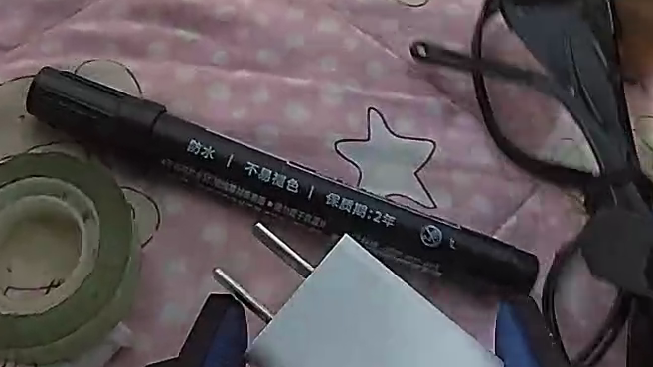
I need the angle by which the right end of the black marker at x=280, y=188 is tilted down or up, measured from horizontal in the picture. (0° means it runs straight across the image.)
down by 21°
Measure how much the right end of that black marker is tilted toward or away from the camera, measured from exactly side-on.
away from the camera by 1°
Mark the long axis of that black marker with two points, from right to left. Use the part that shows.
x=535, y=283 and x=29, y=85
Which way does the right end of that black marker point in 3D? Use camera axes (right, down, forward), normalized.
(0.93, 0.36, 0.08)
